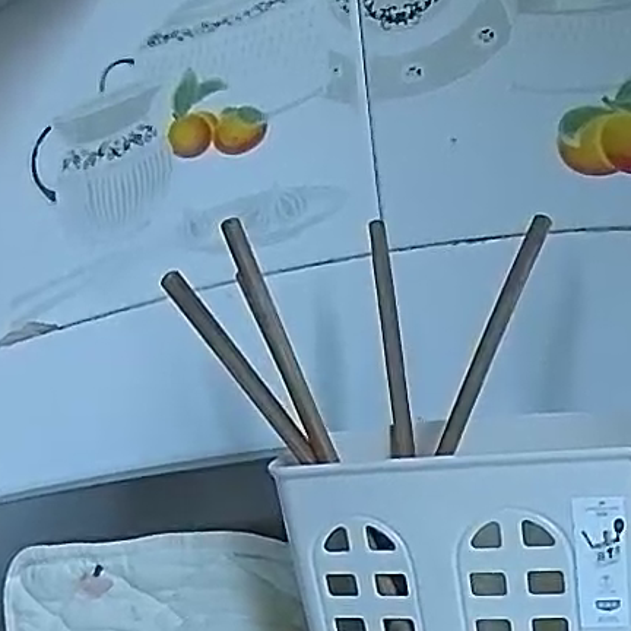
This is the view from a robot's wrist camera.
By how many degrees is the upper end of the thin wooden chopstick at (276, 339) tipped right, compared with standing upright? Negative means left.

-13

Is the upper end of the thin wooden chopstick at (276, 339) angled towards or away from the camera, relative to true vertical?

Away.

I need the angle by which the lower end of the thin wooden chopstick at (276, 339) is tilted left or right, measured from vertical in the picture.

Right by 23°.

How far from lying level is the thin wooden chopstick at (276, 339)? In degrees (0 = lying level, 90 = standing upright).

74°.

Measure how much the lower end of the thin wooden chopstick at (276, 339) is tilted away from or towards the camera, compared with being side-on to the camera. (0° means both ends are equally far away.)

Towards by 4°.

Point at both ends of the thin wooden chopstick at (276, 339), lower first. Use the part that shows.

(329, 462) and (226, 218)

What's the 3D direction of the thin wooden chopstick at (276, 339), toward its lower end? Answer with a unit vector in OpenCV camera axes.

[0.39, 0.92, -0.08]

